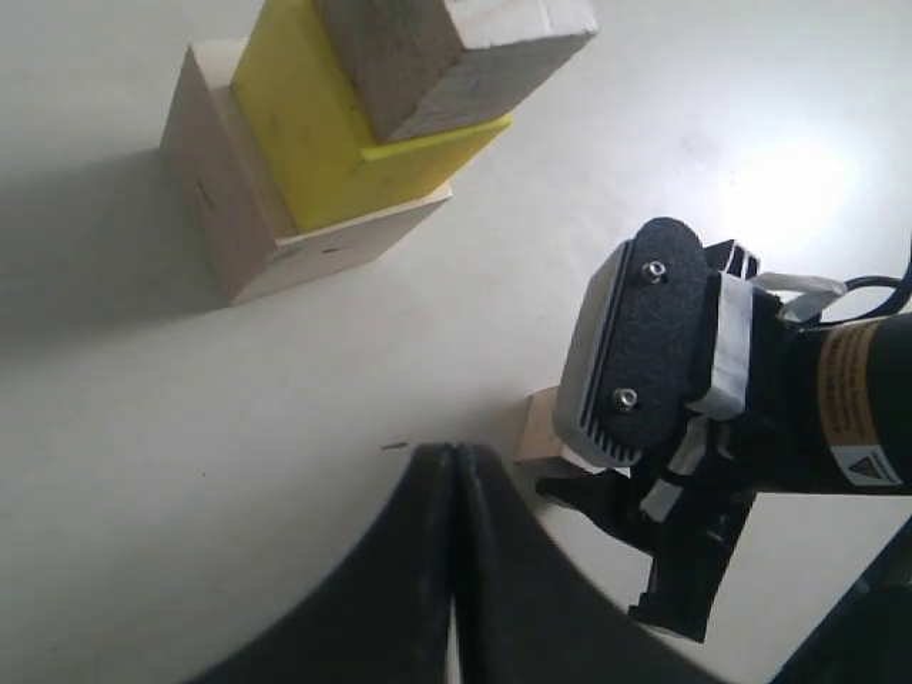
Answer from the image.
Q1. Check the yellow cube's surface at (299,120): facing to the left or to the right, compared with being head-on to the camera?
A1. Left.

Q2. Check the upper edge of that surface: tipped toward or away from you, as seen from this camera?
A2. Toward.

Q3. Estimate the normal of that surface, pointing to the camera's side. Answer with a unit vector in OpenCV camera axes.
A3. x=-0.75, y=0.36, z=-0.56

